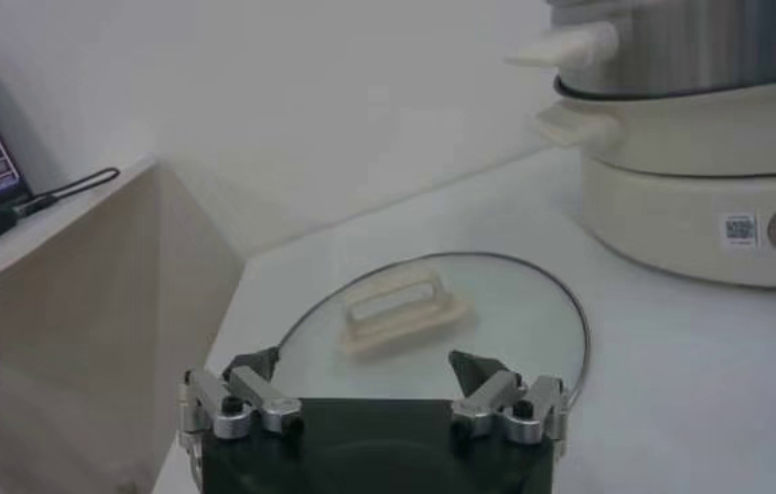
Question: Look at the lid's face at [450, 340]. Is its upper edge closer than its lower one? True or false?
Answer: false

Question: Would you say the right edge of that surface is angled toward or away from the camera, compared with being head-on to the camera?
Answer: toward the camera

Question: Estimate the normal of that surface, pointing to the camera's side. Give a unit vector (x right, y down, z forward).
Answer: (-0.30, -0.83, -0.47)

